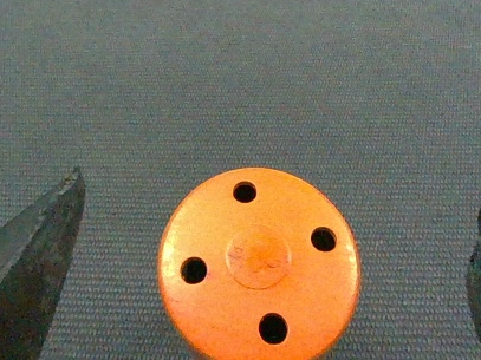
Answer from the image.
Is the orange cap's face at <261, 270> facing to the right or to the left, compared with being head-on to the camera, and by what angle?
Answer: 3 degrees to the right.
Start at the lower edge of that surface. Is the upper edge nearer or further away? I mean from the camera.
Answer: Further away.
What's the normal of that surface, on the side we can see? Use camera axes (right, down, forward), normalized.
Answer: (0.01, -0.51, -0.86)
